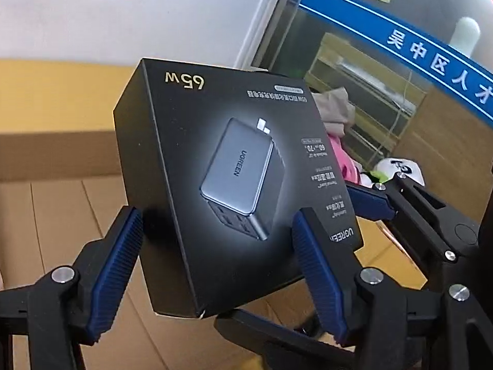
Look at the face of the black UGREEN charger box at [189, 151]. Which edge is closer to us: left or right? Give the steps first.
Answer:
Normal (right, down, forward): (0.50, -0.27, -0.82)
Result: the left edge
